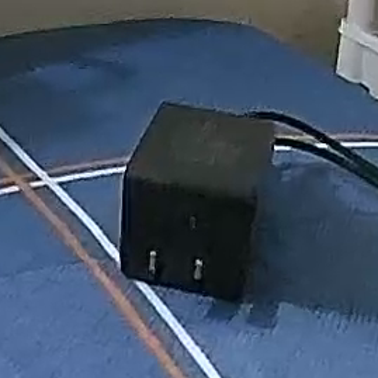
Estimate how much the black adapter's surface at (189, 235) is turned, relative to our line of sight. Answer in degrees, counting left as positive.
9

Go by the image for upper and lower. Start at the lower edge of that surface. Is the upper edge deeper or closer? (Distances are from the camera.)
closer

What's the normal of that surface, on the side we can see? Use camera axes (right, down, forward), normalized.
x=-0.13, y=0.44, z=-0.89

